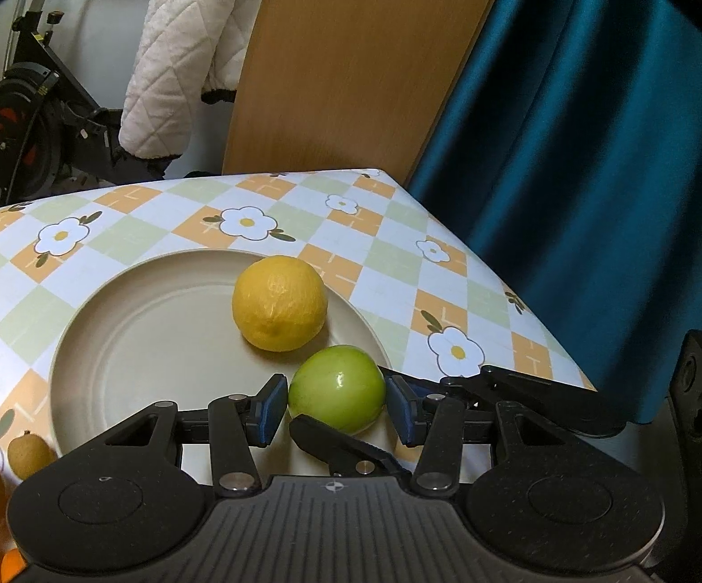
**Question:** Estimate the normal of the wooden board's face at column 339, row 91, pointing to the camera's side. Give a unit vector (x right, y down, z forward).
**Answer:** [0.06, 0.70, -0.71]

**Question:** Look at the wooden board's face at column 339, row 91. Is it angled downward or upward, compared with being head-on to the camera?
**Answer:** Down

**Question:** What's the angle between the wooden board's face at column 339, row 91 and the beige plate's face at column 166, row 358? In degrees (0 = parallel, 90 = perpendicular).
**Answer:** 88 degrees

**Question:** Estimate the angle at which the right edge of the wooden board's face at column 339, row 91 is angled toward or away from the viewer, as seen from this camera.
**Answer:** Away by 2 degrees

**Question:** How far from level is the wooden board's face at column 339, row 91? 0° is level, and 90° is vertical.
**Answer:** 88 degrees

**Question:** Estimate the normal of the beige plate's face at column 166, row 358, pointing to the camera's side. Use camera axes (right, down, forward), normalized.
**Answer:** [0.38, -0.65, -0.66]

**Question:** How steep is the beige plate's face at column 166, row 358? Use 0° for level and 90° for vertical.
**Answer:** 5 degrees

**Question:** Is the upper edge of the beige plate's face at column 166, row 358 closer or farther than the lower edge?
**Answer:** Farther

